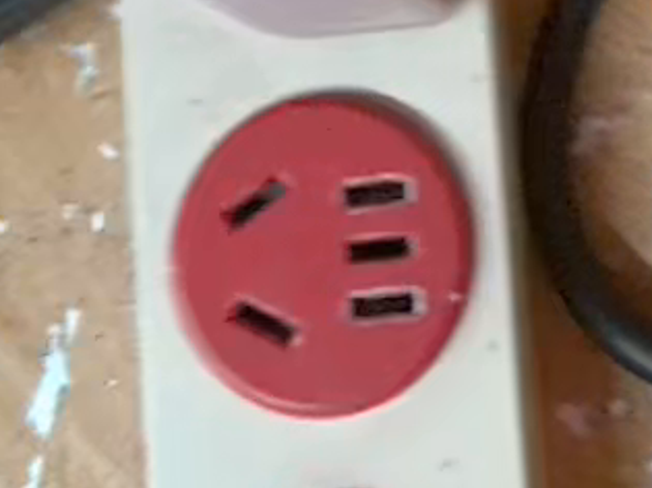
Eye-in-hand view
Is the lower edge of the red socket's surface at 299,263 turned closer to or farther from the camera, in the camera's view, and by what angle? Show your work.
Normal (right, down, forward): x=-0.29, y=0.10, z=-0.95
Result: farther from the camera by 7 degrees
